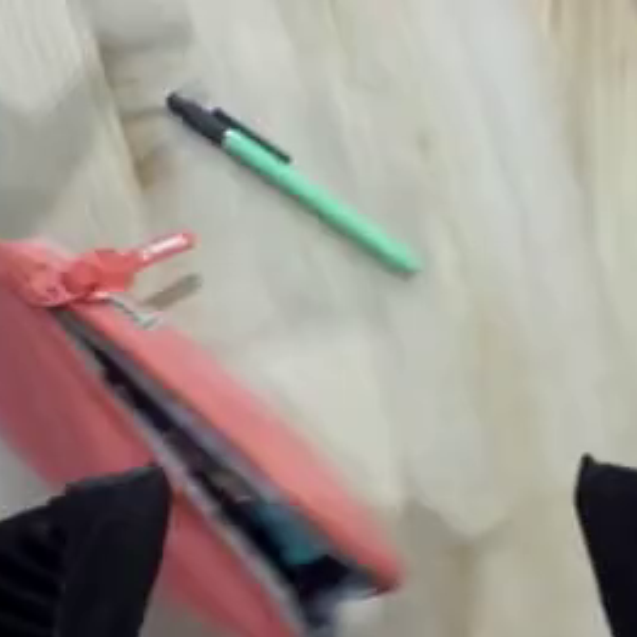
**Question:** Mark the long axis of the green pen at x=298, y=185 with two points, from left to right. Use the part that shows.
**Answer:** x=170, y=93 and x=417, y=271

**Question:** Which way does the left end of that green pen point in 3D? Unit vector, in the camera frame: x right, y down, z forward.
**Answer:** [-0.82, -0.57, -0.07]

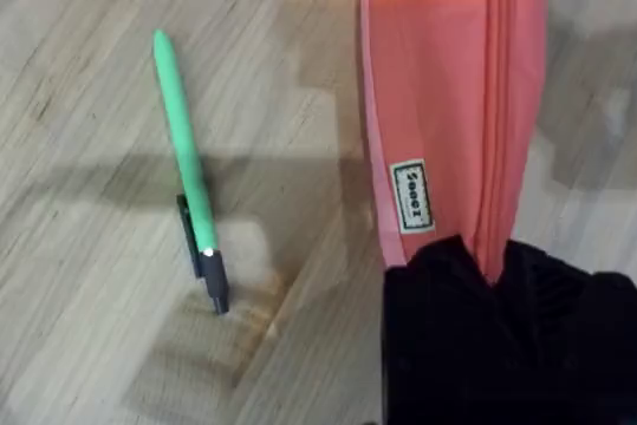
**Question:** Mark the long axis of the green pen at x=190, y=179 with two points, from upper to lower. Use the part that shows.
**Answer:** x=160, y=30 and x=218, y=314

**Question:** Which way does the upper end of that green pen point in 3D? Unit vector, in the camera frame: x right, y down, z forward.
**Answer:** [-0.19, -0.98, 0.01]

